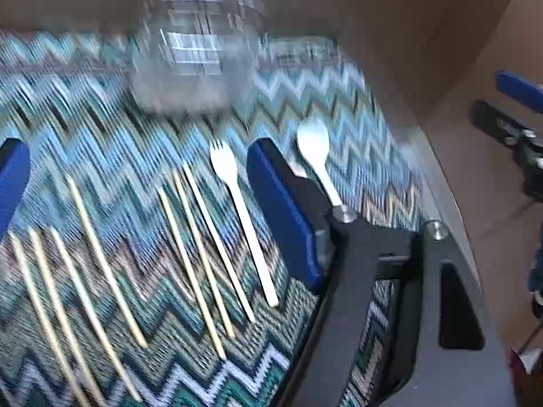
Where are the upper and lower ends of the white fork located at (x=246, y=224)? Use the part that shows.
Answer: (x=216, y=140) and (x=275, y=307)
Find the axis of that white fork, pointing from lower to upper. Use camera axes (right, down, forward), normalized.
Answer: x=-0.38, y=-0.90, z=0.20
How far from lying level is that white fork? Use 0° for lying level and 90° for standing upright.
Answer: 2°
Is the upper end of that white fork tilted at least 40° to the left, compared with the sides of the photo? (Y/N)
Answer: N
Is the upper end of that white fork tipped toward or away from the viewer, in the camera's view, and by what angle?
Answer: 10° away
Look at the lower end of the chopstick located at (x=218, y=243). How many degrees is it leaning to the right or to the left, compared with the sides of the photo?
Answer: 23° right
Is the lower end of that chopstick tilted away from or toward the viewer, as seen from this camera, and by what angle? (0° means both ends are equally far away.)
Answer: 7° toward
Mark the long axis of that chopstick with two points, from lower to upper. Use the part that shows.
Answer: (x=253, y=322) and (x=184, y=163)
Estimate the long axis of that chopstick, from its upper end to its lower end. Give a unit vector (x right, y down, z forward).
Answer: x=0.46, y=0.88, z=-0.15
